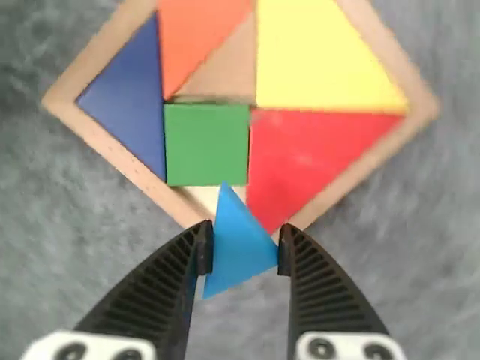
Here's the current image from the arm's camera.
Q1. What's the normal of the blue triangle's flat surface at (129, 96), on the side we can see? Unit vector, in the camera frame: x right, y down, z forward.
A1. x=0.01, y=0.31, z=-0.95

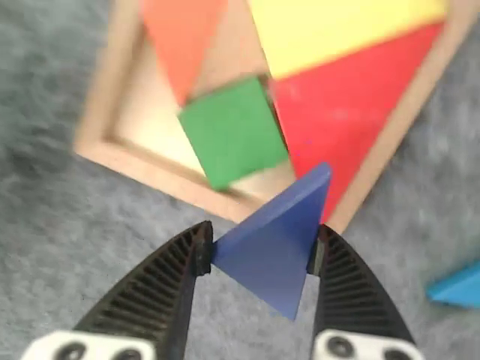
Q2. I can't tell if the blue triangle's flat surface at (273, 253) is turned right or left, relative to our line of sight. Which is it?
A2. right

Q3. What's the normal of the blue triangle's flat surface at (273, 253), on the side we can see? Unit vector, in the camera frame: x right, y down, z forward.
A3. x=0.11, y=0.58, z=-0.81

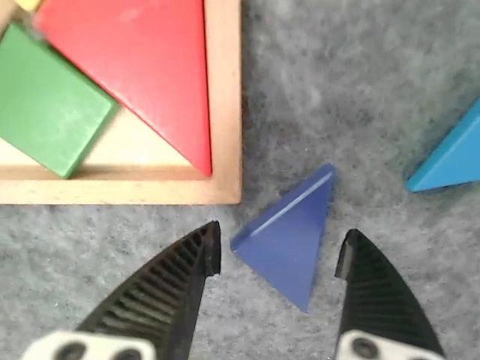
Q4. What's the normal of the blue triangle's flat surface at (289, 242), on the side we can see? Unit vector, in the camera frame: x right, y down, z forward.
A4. x=0.02, y=0.48, z=-0.88

